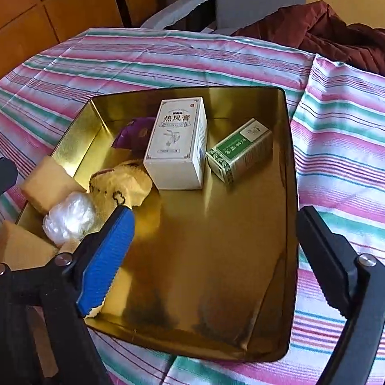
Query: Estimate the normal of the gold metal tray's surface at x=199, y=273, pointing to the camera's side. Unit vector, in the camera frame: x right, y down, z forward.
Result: [-0.20, -0.50, -0.84]
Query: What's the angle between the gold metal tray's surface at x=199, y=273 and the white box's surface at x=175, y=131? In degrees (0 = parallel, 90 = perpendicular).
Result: 1 deg
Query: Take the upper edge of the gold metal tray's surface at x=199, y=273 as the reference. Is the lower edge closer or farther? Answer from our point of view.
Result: closer
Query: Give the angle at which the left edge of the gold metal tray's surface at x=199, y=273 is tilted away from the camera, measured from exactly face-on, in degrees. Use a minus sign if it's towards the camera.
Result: 11
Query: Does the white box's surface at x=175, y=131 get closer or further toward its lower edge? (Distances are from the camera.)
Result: closer
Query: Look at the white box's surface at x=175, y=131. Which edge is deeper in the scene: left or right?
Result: the left edge
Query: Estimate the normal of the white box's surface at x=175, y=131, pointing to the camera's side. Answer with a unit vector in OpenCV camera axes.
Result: [-0.18, -0.50, -0.85]
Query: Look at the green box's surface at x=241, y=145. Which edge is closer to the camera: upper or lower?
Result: the lower edge
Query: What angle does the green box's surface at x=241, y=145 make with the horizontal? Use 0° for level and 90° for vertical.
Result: 3 deg
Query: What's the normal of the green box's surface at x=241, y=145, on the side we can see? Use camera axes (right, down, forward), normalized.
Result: [-0.24, -0.46, -0.85]
